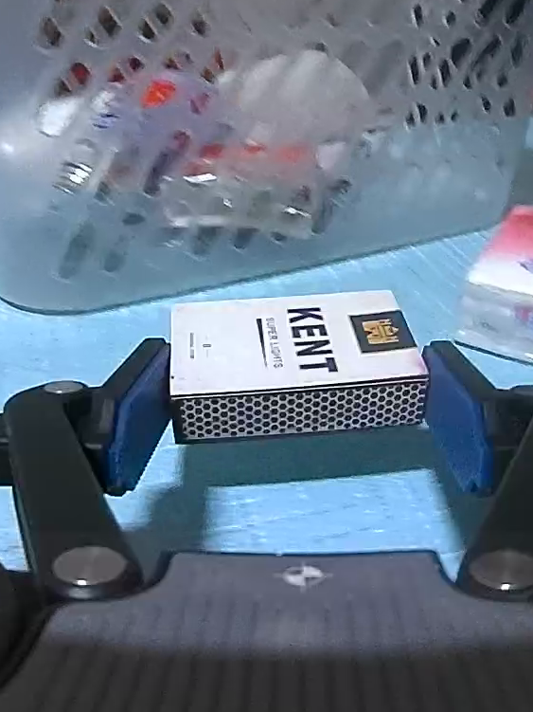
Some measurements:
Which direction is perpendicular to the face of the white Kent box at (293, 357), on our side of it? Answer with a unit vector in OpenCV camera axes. [-0.03, -0.76, -0.65]
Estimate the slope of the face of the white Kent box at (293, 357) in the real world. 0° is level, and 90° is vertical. 7 deg.
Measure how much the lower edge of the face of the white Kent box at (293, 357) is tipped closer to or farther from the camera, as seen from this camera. Closer to the camera by 49 deg.
